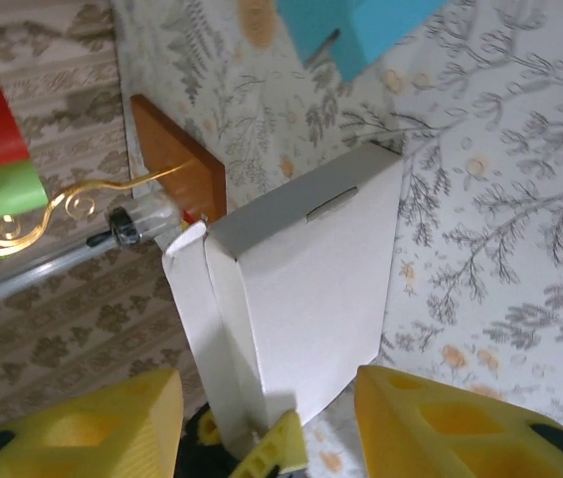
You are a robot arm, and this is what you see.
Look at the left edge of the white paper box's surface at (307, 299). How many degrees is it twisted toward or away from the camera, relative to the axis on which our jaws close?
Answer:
toward the camera by 40 degrees
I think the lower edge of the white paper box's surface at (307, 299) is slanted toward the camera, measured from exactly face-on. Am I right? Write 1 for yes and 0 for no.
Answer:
0
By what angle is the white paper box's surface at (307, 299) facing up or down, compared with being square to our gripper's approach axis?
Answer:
down by 8 degrees
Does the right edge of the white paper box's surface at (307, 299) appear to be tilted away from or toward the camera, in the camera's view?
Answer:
away from the camera
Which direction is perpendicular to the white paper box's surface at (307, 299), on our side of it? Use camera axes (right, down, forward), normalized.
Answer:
[0.68, 0.40, -0.61]
